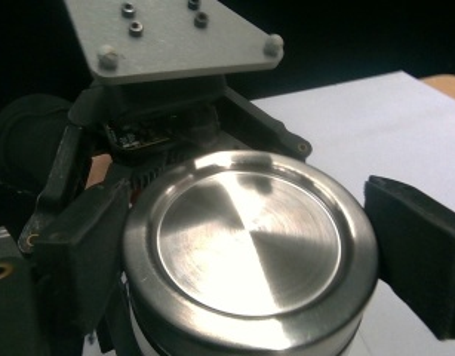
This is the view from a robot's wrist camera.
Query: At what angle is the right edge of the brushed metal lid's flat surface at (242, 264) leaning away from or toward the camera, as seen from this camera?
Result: away by 5°
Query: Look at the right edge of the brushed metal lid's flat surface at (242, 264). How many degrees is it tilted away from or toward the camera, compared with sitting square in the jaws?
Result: away by 1°
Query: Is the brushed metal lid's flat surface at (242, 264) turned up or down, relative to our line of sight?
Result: up
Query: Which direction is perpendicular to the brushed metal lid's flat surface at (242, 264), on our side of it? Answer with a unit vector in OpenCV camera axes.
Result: (0.04, -0.70, -0.72)
